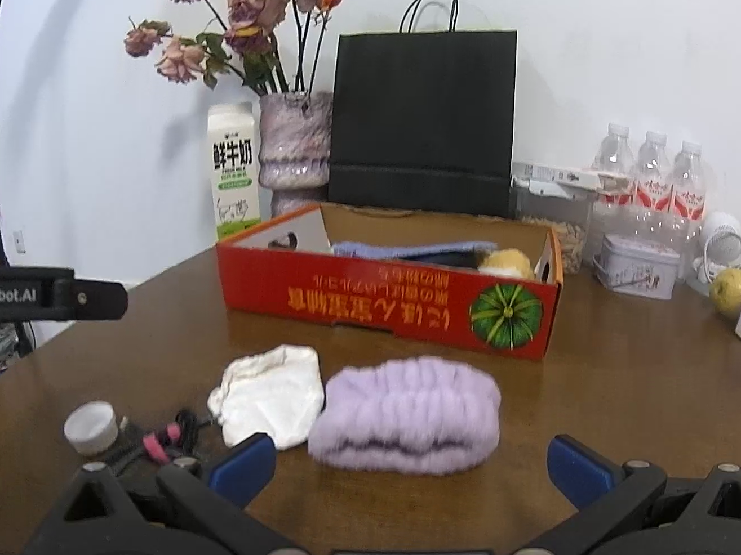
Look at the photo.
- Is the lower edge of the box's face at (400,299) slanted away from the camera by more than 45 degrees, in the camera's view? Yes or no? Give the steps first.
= Normal (right, down, forward): [-0.36, 0.36, -0.86]
Result: no
